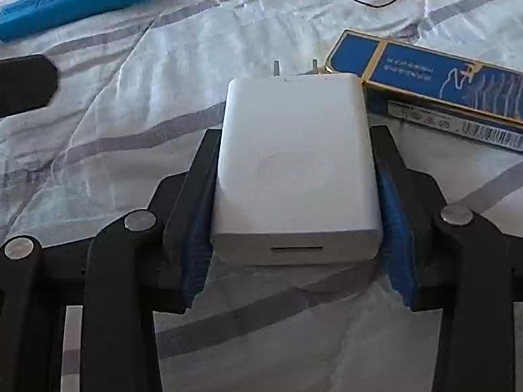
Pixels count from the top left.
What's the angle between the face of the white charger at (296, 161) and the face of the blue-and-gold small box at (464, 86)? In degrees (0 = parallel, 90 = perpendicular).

7 degrees

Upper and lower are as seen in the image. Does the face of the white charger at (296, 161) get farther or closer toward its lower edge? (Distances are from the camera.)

closer

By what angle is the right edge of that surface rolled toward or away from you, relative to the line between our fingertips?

toward by 3 degrees

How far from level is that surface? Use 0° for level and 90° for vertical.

5 degrees

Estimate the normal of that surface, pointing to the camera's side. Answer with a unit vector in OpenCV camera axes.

[-0.11, -0.44, -0.89]

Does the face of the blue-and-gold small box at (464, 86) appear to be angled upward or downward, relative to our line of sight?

up

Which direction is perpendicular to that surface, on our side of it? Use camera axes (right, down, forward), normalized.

[-0.22, -0.42, -0.88]

